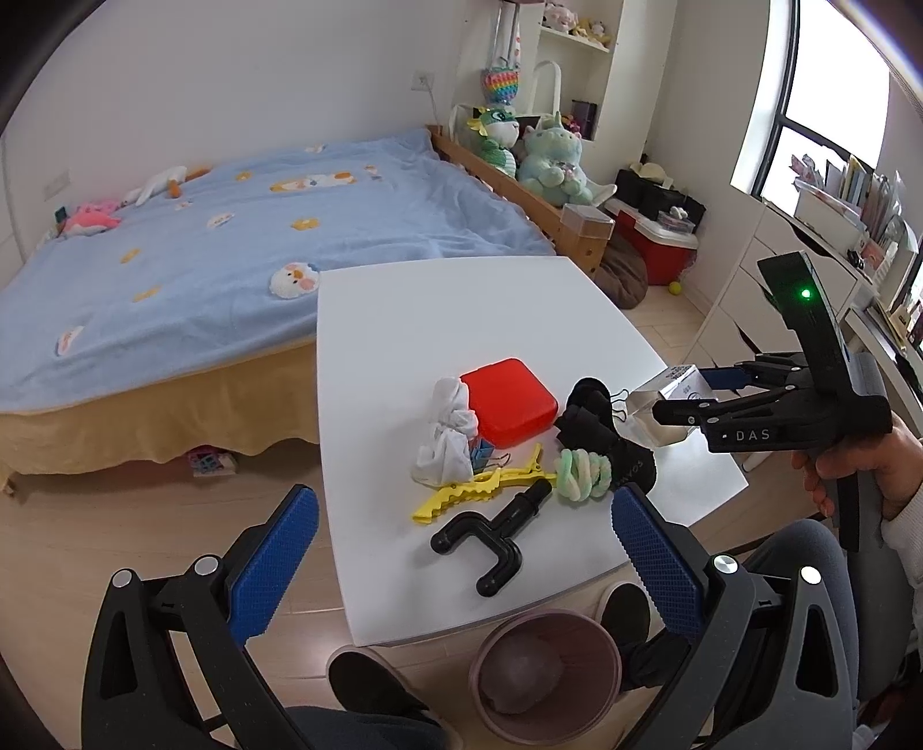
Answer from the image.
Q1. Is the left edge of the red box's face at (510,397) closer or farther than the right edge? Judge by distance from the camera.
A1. closer

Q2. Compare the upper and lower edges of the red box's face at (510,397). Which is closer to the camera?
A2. lower

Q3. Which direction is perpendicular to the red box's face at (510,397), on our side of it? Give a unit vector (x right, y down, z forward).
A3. [0.11, -0.68, -0.72]

